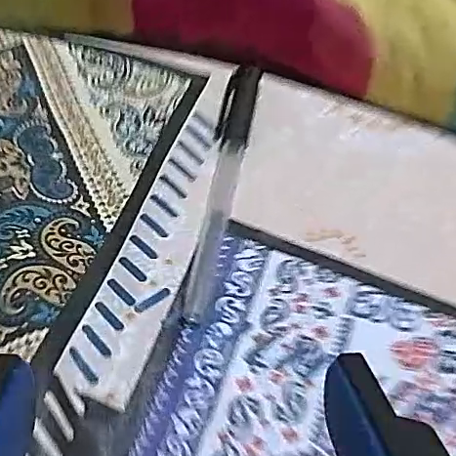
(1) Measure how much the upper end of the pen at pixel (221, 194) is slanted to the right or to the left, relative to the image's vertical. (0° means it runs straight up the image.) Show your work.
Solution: Ends: upper (248, 65); lower (192, 323)
Result: Right by 12°
